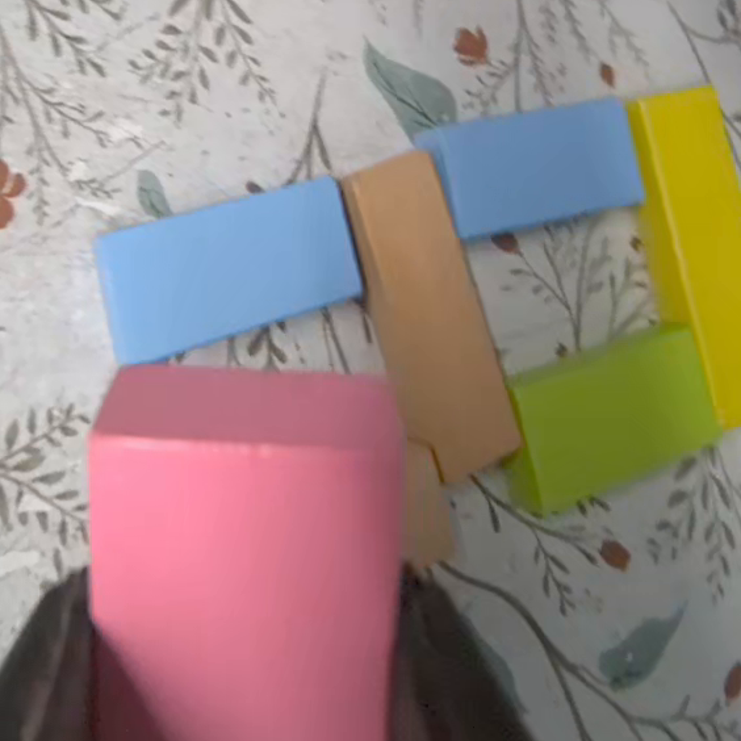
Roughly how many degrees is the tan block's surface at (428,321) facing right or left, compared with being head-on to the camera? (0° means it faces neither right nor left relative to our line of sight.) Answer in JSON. {"direction": "right", "degrees": 26}
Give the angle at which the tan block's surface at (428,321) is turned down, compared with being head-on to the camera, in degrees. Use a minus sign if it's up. 1
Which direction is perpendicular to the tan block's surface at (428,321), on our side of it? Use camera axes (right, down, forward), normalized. (0.38, 0.07, -0.92)
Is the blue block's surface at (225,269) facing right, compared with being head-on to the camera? yes
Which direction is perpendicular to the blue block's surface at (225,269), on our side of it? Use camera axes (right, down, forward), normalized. (0.42, 0.05, -0.91)
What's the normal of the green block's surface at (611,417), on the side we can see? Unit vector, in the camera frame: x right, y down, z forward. (0.43, 0.04, -0.90)
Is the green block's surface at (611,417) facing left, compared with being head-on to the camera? no
